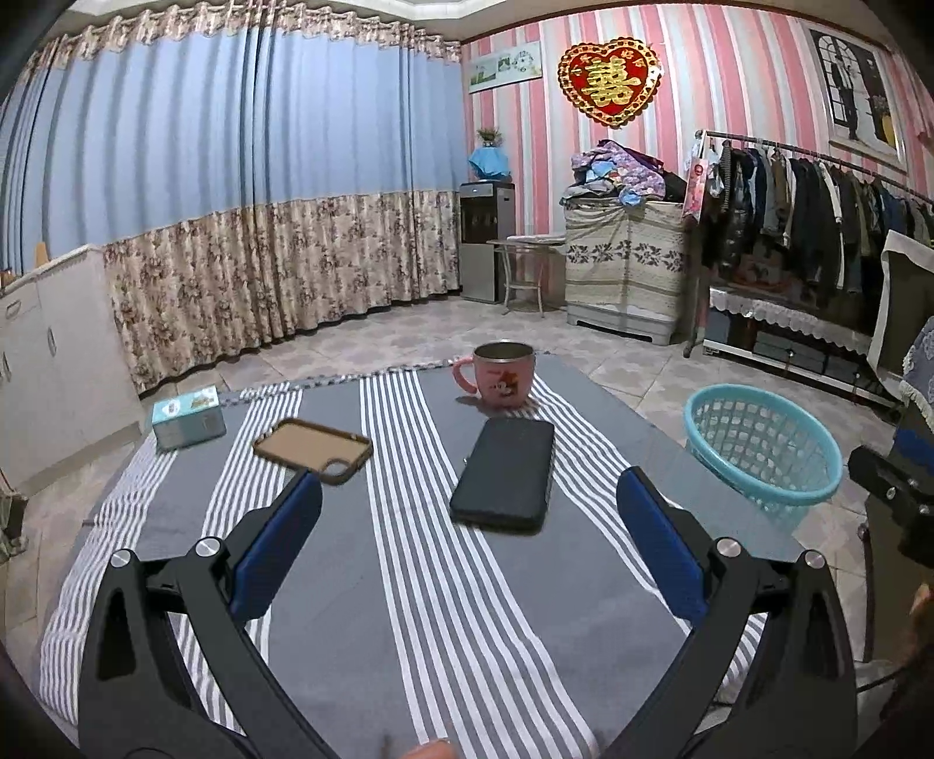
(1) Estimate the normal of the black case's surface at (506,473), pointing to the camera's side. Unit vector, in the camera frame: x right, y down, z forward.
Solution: [-0.05, -0.90, -0.42]
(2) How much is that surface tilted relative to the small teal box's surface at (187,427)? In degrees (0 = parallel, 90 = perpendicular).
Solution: 88°
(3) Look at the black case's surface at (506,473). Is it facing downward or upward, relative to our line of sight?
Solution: upward
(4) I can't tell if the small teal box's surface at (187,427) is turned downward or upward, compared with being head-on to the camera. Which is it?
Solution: downward
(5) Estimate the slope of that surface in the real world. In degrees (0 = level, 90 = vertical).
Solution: 88°
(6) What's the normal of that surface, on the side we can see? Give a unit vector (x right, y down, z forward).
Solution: [0.67, 0.25, -0.70]
